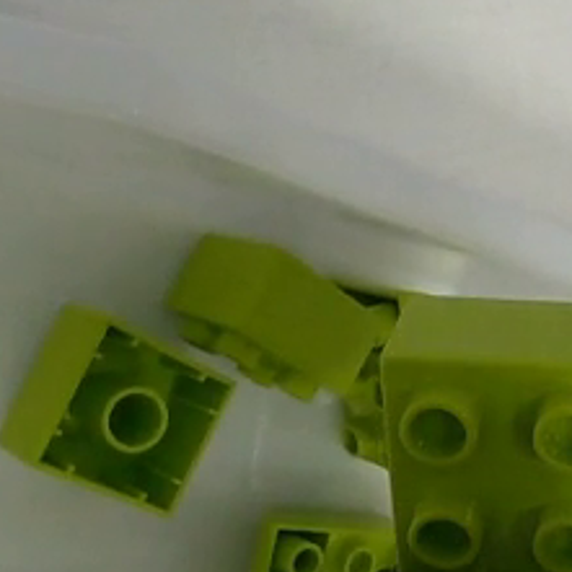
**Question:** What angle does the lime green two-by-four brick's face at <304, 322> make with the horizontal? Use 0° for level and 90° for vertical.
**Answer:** 4°

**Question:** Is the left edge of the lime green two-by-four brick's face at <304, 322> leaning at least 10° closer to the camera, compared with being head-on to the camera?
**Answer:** yes

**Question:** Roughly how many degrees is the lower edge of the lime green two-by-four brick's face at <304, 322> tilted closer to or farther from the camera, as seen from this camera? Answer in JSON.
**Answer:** {"direction": "farther", "degrees": 7}

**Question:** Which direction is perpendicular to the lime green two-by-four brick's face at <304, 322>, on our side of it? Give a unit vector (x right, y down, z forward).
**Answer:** [0.47, 0.08, -0.88]

